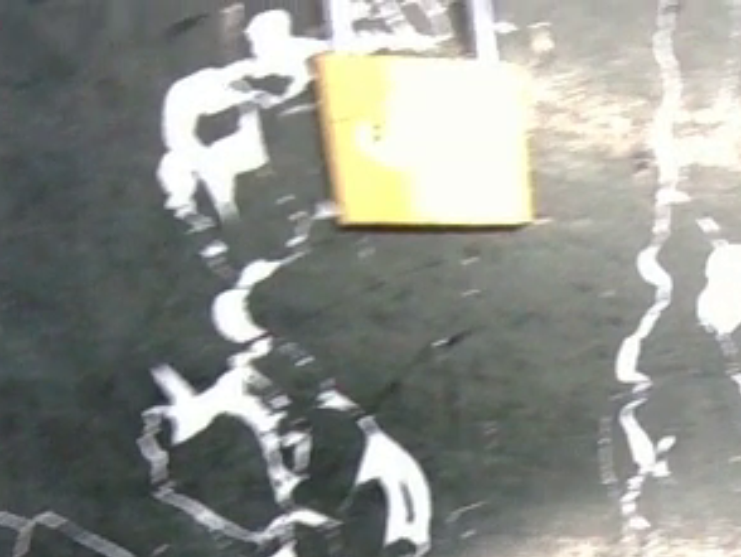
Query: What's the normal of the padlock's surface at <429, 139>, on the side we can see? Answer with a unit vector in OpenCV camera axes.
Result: [-0.01, 0.00, -1.00]
